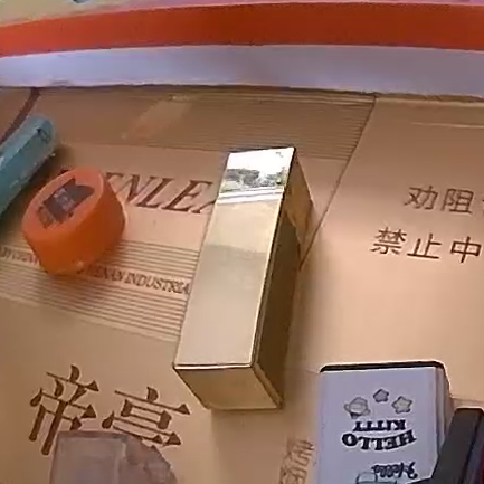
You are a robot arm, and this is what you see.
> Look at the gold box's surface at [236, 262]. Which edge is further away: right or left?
Left
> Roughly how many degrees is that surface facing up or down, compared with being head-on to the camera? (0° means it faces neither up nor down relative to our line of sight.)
Up by 39°
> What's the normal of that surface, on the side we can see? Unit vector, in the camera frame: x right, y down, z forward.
x=-0.30, y=-0.62, z=-0.73
